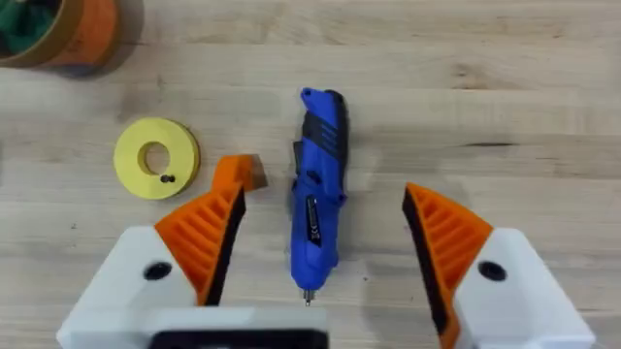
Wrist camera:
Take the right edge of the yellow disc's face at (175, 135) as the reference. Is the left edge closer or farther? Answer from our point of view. farther
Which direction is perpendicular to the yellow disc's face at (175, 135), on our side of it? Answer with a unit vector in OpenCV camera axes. [-0.07, 0.05, -1.00]
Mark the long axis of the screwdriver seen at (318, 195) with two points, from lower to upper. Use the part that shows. (307, 305) and (328, 90)
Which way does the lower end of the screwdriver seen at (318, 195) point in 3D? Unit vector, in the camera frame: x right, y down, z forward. [-0.10, 0.99, -0.01]
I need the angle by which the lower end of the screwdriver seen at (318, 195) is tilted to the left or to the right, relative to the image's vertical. 6 degrees left
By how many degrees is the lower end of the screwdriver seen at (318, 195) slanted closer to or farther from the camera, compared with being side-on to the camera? 3 degrees farther
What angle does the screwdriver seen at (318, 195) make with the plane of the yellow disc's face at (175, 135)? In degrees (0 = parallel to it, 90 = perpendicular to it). 4 degrees
